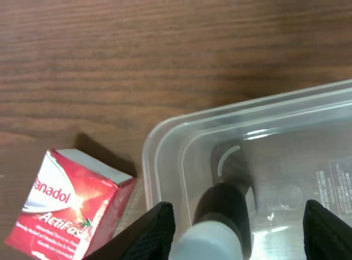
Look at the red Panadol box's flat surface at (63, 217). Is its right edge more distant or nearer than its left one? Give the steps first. Normal (right, down, forward): x=-0.26, y=-0.09, z=-0.96
Result: nearer
